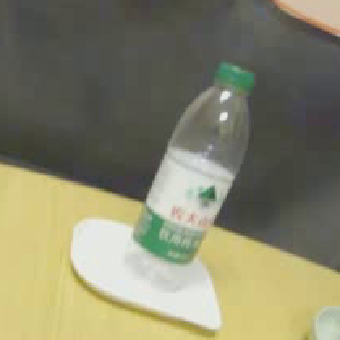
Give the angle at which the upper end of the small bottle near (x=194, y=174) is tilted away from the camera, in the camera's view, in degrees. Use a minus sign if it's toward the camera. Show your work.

Ends: upper (x=235, y=66); lower (x=145, y=282)
Axis, lower to upper (right, down, forward): (0.36, -0.93, -0.08)
Result: -4

